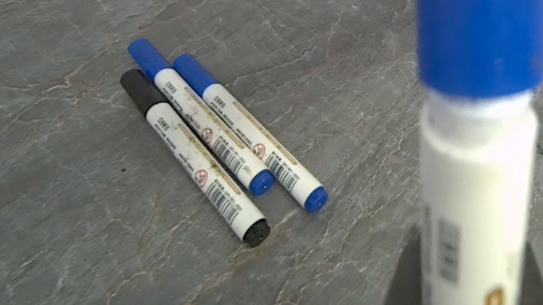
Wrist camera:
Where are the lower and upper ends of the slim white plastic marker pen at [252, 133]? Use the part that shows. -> [323, 206] and [178, 56]
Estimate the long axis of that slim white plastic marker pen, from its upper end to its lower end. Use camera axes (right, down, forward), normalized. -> x=0.62, y=0.61, z=-0.49
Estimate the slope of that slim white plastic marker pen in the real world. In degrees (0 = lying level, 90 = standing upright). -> 1°
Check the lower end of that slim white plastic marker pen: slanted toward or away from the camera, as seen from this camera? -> Toward
